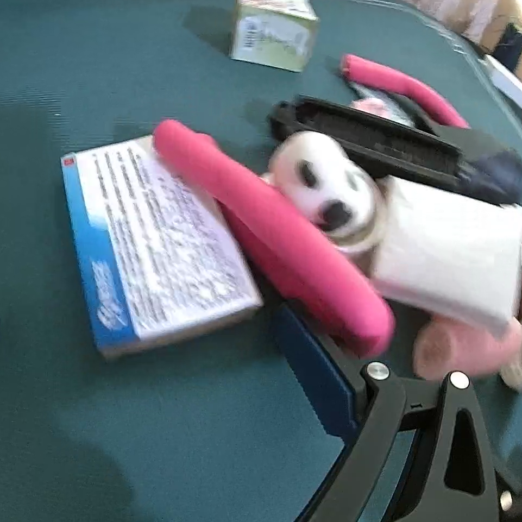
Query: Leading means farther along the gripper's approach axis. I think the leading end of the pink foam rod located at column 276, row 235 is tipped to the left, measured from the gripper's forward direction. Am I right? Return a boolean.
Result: true
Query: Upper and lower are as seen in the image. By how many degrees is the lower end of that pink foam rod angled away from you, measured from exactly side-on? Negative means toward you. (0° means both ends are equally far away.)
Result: -10
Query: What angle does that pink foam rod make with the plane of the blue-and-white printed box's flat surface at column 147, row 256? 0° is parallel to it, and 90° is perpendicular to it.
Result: 1°
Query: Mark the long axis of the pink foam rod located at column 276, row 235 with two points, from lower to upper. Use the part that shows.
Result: column 382, row 352 and column 158, row 124
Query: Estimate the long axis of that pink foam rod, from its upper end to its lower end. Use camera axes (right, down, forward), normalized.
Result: (0.69, 0.72, -0.11)
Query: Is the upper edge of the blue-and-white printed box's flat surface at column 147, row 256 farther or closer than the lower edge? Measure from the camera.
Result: farther
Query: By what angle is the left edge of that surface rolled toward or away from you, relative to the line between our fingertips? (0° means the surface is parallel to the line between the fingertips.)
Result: away from me by 6°
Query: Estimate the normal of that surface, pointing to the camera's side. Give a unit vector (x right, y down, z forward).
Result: (0.24, -0.41, -0.88)
